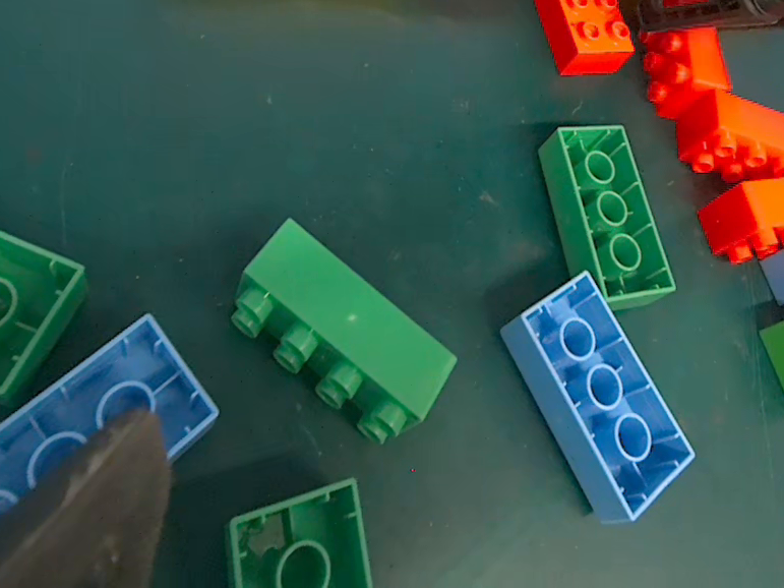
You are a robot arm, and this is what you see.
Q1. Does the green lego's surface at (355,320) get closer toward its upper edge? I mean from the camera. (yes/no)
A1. No

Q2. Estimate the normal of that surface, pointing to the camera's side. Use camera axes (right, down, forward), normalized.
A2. x=0.27, y=-0.25, z=-0.93

